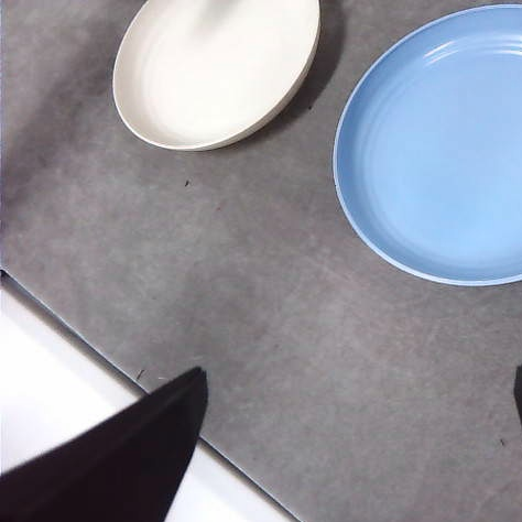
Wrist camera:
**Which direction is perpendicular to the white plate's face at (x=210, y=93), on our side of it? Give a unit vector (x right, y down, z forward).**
x=-0.50, y=-0.33, z=-0.80

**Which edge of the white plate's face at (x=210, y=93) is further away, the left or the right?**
left

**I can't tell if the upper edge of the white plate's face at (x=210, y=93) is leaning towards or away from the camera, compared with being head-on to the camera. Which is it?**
away

